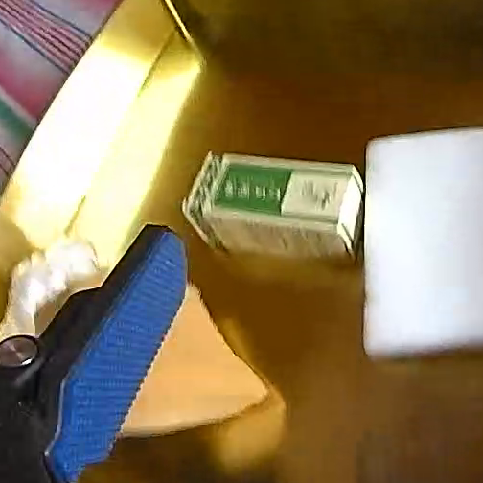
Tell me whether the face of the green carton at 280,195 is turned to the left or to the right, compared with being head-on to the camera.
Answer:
left
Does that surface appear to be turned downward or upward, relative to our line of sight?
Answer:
up
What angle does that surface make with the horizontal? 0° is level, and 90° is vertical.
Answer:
1 deg
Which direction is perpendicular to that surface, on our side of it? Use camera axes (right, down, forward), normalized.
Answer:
(-0.34, -0.41, -0.85)
